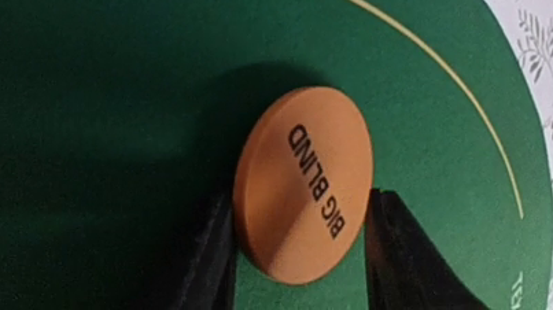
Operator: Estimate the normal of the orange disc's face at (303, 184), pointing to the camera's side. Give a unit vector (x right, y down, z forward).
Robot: (0.63, 0.16, -0.76)
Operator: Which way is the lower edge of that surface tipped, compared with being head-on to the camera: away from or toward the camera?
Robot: away
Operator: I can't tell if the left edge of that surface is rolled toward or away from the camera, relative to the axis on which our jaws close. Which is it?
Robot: toward
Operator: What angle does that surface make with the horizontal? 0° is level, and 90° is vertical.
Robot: 4 degrees
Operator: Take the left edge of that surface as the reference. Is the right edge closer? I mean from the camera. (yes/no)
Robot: no
